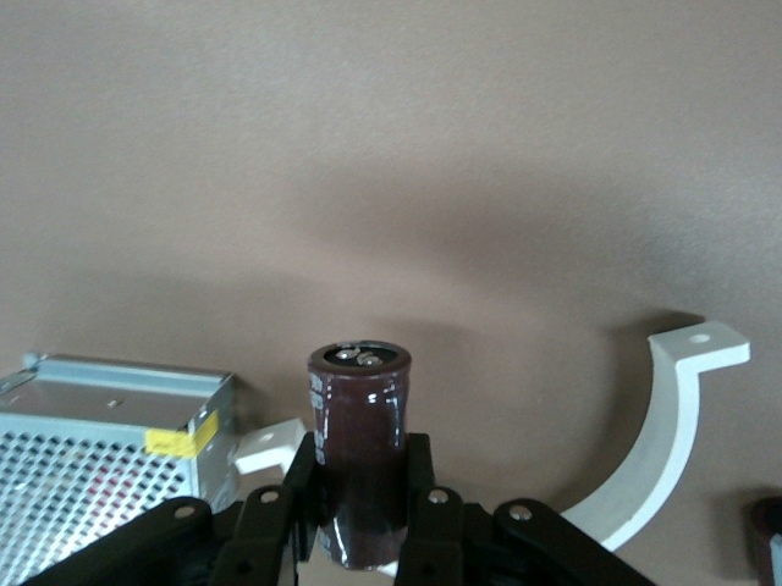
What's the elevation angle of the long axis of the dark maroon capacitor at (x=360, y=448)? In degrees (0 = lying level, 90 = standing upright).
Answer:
8 deg
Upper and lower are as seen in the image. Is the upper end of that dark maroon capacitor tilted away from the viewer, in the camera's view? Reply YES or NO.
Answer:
NO
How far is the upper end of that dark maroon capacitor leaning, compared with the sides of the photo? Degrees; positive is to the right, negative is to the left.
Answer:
-2
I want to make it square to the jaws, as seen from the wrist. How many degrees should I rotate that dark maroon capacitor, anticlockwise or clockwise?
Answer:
0 deg
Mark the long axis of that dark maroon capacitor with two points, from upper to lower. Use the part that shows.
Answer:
(x=357, y=341) and (x=363, y=568)
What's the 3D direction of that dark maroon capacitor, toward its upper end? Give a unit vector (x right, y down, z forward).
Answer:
x=-0.02, y=-0.99, z=-0.13
